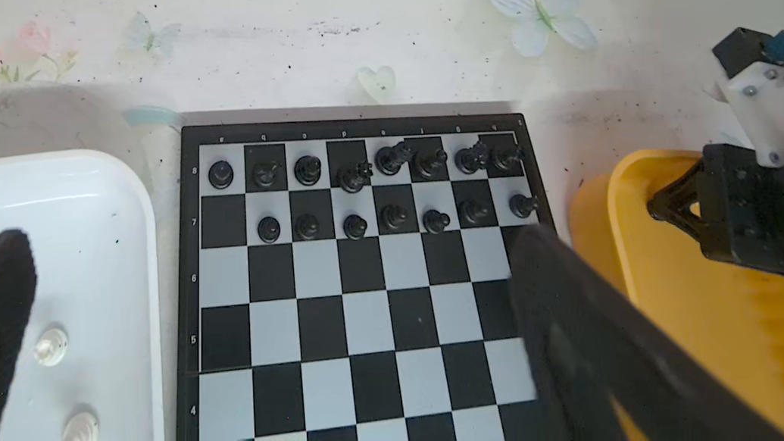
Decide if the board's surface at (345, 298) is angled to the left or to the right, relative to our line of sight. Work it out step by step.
Normal (right, down, forward): [0.33, -0.11, -0.94]
Result: right

